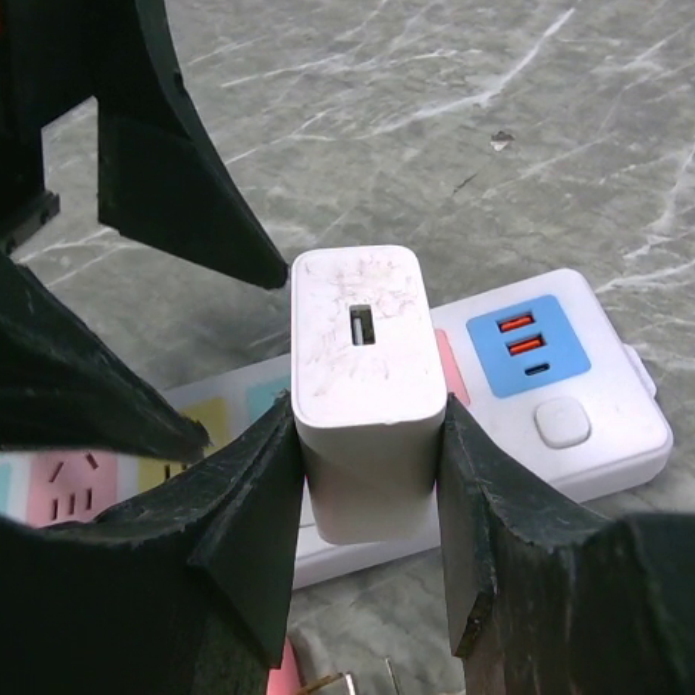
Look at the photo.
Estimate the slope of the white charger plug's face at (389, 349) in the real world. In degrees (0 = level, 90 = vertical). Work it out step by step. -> Normal (right, down, forward): [-0.04, -0.65, -0.76]
Up: [-0.24, -0.52, -0.82]
Result: 14°
